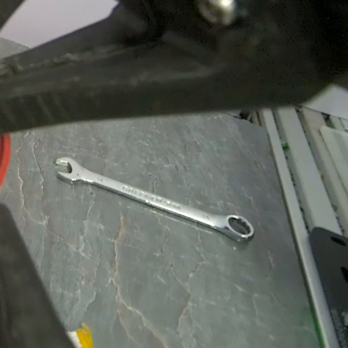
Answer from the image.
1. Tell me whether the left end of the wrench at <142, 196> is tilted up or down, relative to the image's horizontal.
up
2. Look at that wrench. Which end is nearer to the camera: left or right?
left
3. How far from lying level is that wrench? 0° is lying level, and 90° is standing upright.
1 deg
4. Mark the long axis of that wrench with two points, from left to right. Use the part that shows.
<54, 165> and <253, 235>
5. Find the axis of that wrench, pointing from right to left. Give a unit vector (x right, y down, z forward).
[-0.94, -0.23, -0.27]
